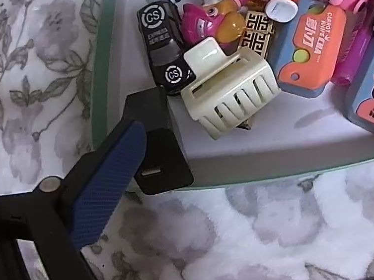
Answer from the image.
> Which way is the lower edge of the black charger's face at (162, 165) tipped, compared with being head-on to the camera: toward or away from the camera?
Away from the camera.
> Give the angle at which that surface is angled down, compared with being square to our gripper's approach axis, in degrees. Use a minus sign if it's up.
3
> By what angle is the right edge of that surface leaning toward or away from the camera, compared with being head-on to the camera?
Away from the camera by 3°.
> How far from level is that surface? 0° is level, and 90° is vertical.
50°.
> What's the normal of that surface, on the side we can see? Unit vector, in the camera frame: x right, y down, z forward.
(0.10, 0.60, -0.80)
